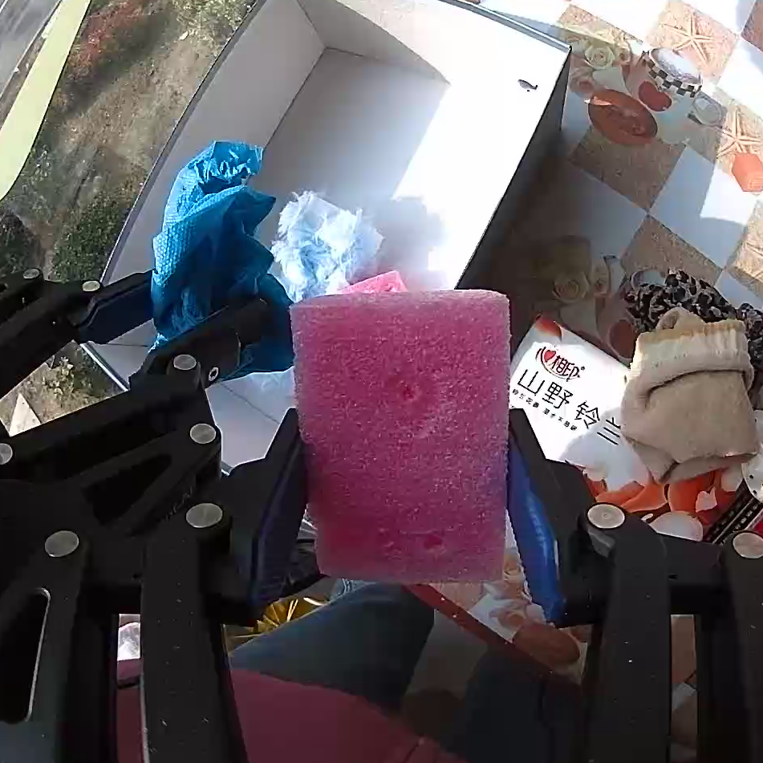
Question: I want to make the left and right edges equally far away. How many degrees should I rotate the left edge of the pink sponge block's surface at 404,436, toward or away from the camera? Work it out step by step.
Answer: Normal (right, down, forward): x=-0.11, y=0.16, z=-0.98
Result: Turn it toward the camera by 4°

